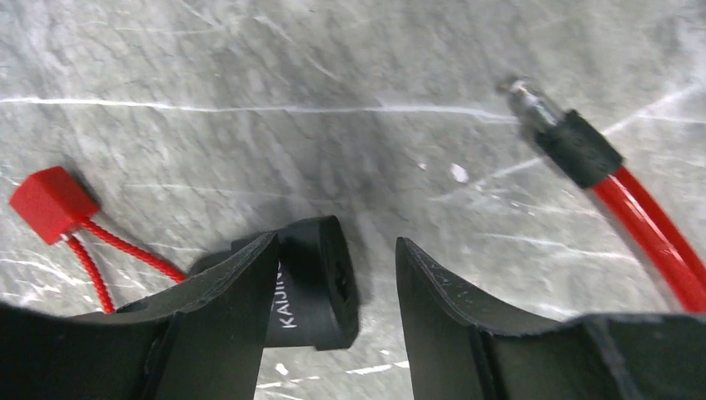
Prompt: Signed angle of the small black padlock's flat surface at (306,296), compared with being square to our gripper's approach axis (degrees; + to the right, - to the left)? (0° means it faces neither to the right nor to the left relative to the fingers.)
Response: -17

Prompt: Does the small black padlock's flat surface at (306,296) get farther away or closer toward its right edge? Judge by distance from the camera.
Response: closer

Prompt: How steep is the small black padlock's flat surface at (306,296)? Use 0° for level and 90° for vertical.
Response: 3°

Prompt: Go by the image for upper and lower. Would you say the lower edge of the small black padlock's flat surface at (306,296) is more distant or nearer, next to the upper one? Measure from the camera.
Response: more distant

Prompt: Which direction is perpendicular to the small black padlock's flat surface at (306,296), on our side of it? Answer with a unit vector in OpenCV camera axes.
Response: (-0.23, 0.19, -0.95)

